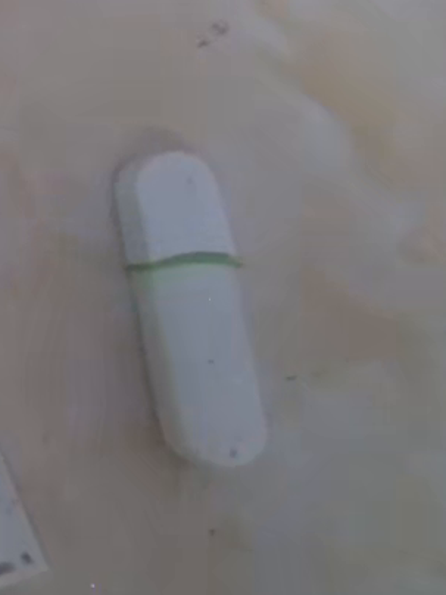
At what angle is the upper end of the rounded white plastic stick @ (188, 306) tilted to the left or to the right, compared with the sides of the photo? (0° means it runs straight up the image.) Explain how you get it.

Ends: upper (158, 152); lower (221, 467)
Result: Left by 11°

